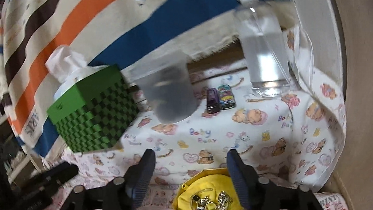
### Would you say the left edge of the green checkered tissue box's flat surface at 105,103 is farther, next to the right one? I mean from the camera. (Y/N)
N

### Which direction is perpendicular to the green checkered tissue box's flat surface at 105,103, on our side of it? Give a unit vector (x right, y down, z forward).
(0.93, -0.25, -0.27)

